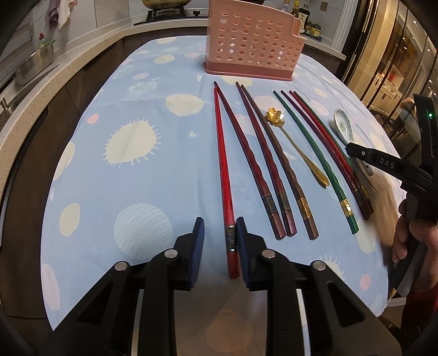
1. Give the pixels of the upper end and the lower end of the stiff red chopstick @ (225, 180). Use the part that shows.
(214, 82) and (234, 278)
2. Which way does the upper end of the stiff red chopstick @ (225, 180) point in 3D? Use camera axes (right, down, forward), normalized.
(-0.07, -0.86, 0.51)
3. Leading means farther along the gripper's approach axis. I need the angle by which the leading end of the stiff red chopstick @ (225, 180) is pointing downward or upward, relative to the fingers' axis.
44 deg up
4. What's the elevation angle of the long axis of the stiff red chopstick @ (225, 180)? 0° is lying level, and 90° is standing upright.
0 deg
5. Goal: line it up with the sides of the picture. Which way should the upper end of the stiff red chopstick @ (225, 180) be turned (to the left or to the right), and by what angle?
Turn it 6 deg right
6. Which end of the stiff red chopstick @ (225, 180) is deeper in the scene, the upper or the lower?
Upper
